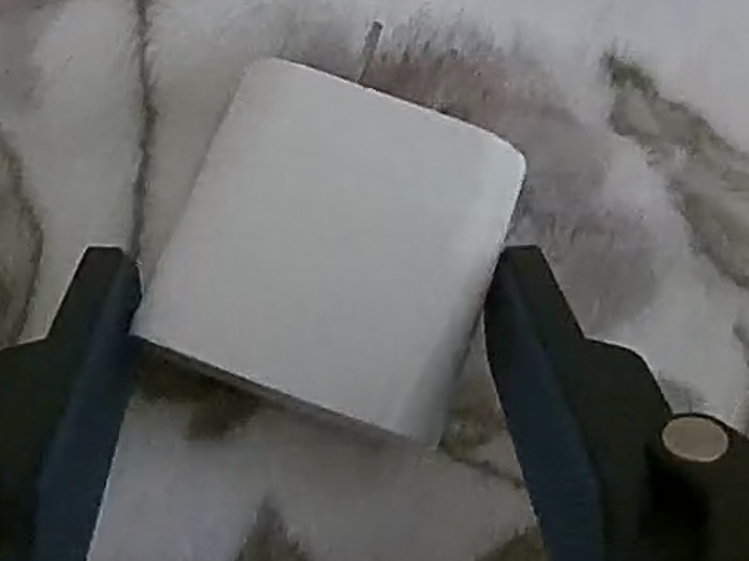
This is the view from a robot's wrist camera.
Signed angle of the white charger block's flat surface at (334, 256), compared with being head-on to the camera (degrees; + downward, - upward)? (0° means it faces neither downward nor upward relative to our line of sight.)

-15

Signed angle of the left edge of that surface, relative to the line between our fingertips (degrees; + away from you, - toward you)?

-1

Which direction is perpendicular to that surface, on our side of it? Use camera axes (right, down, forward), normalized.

[0.11, -0.22, -0.97]

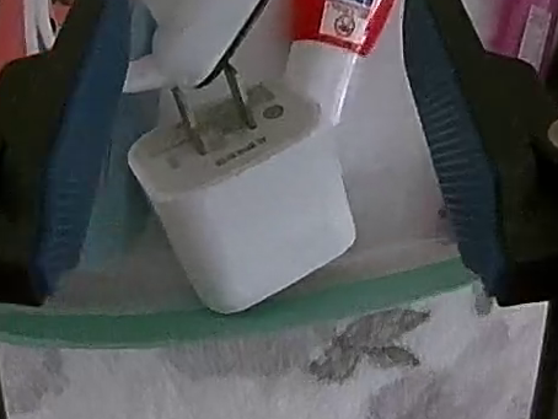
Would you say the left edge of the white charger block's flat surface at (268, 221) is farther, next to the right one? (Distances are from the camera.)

no

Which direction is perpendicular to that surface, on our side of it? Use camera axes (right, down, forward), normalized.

[0.50, 0.54, -0.68]

